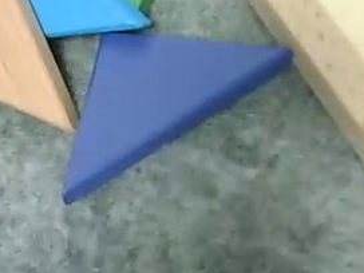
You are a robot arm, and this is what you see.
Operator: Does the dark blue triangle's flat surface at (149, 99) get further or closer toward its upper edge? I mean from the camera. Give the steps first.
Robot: Normal (right, down, forward): (-0.10, -0.45, -0.89)
Result: Further
